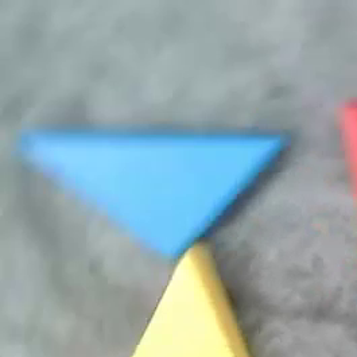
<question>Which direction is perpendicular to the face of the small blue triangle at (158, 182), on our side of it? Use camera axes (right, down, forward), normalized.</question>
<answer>(-0.36, 0.25, -0.90)</answer>
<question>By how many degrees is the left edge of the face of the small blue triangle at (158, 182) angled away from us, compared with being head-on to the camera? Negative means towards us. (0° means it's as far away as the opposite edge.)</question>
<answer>23</answer>
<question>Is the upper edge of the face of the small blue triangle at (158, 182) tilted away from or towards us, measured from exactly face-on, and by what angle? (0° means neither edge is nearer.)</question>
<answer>16 degrees towards us</answer>
